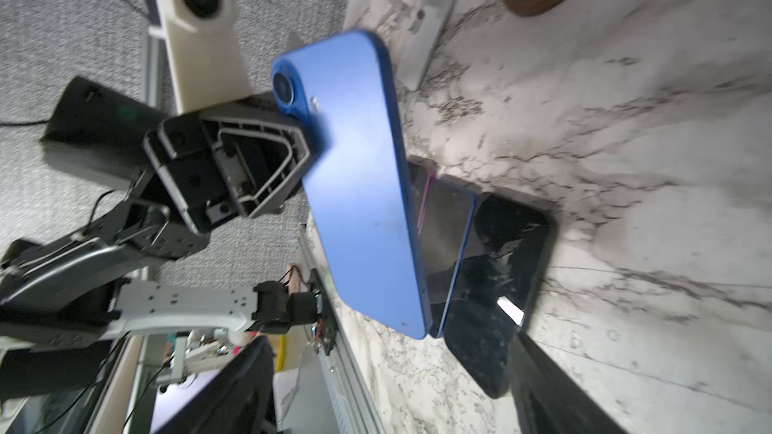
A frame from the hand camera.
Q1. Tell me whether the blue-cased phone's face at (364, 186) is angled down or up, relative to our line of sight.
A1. Down

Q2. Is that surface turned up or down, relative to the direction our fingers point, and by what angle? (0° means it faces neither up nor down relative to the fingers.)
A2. Down by 4 deg

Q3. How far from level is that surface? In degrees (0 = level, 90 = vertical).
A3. 36 deg

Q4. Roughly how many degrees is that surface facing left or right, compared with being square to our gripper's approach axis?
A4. Left by 37 deg

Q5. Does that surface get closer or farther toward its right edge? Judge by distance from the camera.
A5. Closer

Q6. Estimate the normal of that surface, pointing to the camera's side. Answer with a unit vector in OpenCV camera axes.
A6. [-0.59, 0.46, -0.66]

